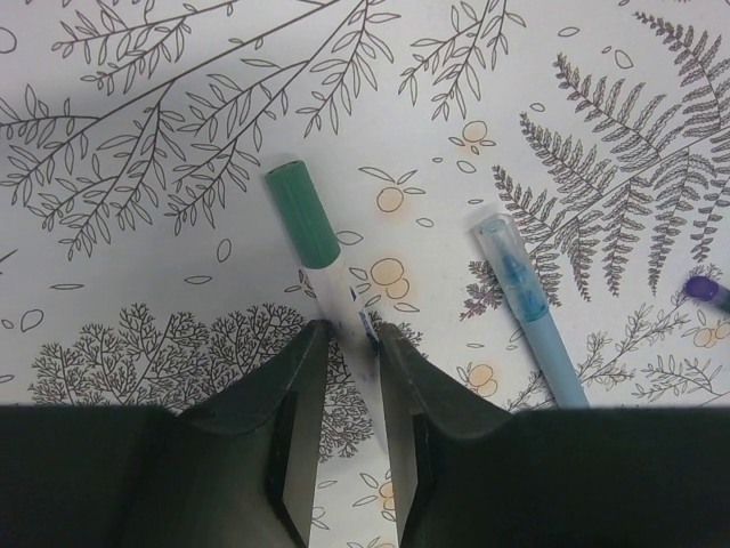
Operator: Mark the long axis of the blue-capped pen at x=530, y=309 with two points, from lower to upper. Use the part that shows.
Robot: x=575, y=410 and x=489, y=216
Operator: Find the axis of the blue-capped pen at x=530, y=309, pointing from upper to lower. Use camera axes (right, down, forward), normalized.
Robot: x=0.48, y=0.77, z=0.41
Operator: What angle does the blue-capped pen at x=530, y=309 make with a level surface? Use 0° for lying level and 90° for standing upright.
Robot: 0 degrees.
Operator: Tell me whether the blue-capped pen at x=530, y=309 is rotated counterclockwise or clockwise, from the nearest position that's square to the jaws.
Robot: CCW.
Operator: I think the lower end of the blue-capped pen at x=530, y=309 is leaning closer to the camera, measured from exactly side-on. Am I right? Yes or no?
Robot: No.
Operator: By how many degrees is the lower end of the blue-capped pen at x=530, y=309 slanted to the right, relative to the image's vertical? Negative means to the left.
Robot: 24
